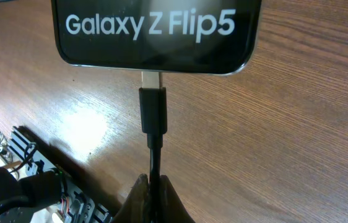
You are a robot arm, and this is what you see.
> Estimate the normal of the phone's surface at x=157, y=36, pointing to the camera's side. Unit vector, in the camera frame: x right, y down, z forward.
x=-0.24, y=0.29, z=-0.93
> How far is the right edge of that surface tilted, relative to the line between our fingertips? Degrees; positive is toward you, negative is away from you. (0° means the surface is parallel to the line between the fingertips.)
18
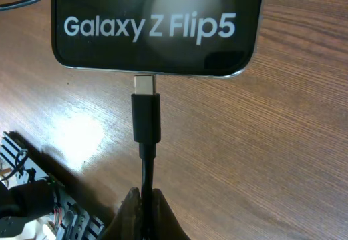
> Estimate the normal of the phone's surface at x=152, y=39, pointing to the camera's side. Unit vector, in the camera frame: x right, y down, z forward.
x=-0.19, y=0.19, z=-0.96
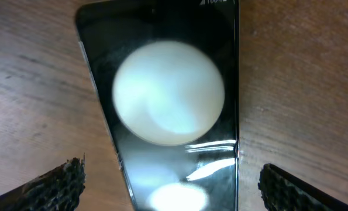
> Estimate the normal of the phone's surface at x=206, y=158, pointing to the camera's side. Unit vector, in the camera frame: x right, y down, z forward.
x=-0.04, y=0.36, z=-0.93
